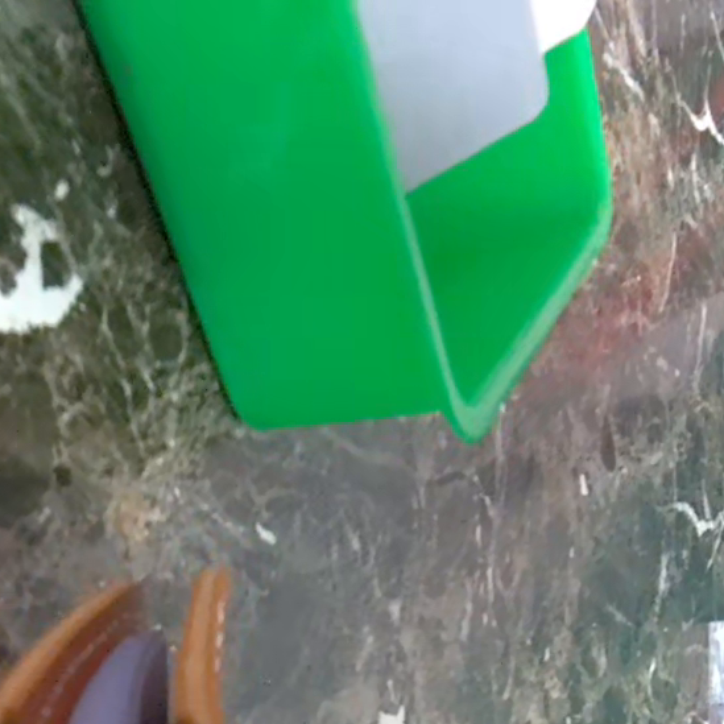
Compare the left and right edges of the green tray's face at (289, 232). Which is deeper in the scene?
The left edge.
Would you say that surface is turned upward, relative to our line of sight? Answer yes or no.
No.
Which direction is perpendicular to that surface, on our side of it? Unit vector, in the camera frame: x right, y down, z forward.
(-0.52, 0.42, -0.74)
